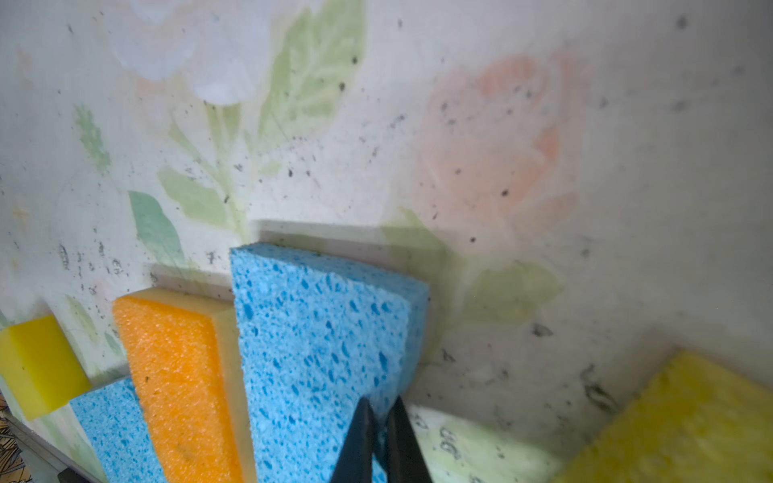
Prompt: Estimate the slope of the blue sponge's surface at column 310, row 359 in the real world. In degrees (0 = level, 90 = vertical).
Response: 3 deg

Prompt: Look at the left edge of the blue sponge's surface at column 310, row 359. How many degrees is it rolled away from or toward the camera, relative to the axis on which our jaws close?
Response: 27 deg away from the camera

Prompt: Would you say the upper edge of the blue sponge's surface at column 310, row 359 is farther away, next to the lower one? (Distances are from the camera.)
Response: No

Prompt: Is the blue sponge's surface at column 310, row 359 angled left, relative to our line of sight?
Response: Yes

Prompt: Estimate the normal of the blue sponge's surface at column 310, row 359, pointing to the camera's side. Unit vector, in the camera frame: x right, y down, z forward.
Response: [-0.41, 0.19, -0.89]

